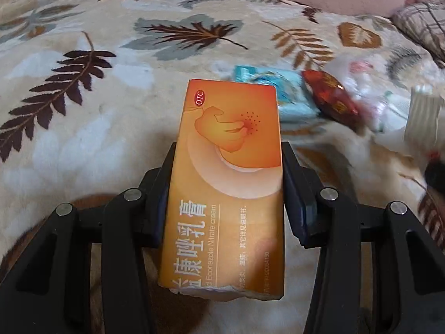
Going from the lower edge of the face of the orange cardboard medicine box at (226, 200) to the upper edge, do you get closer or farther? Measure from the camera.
Farther

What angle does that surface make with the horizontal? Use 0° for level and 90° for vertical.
10°

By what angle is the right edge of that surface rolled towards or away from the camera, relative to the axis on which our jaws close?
Away from the camera by 6°

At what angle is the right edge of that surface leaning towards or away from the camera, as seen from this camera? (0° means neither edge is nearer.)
Away from the camera by 6°

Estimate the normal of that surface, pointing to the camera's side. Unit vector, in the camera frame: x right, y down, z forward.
[0.09, -0.38, -0.92]

